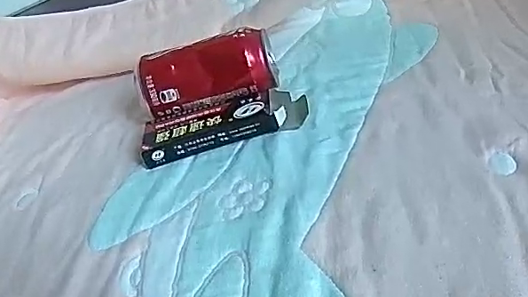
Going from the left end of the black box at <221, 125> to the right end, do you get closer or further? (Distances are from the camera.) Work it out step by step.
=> Ends: right <306, 103>; left <137, 151>
Axis, left to right (right, down, forward): [0.96, -0.26, -0.08]
Result: closer
